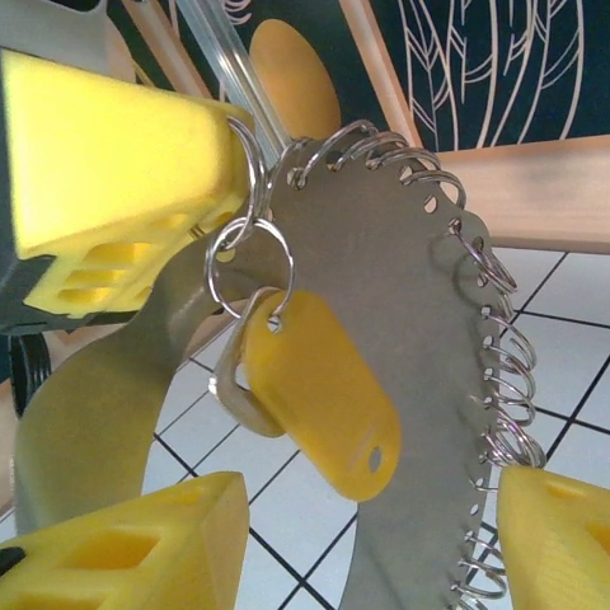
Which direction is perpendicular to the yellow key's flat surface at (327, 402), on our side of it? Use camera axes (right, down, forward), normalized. x=0.56, y=-0.13, z=-0.82
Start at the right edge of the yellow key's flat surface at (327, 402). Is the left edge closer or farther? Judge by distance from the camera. Closer
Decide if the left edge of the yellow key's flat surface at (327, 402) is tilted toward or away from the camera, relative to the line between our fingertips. Toward
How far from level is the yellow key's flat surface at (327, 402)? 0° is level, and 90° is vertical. 78 degrees
